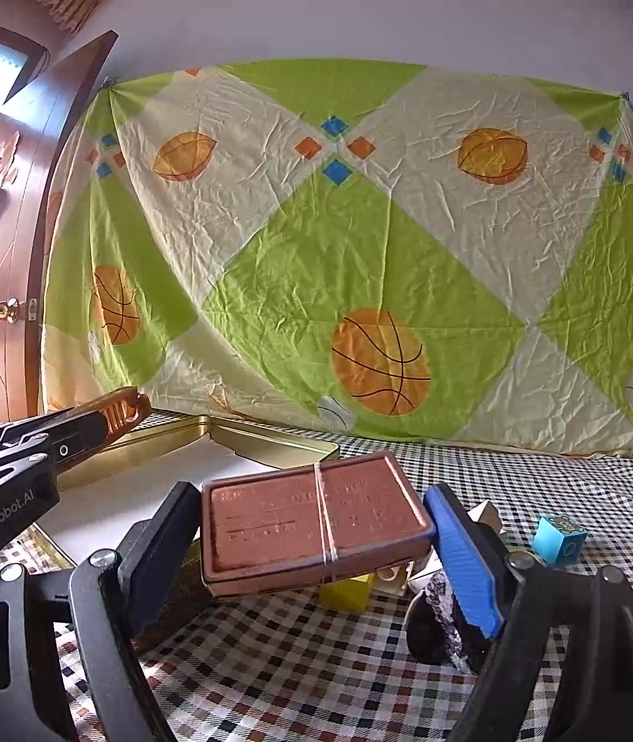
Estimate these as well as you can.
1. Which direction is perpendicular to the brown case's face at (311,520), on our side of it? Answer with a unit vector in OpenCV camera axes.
[-0.01, -0.87, -0.50]
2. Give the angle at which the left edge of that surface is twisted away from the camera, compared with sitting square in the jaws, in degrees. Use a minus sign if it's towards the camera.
1
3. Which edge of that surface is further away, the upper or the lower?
Upper
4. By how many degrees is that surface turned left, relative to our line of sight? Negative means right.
1
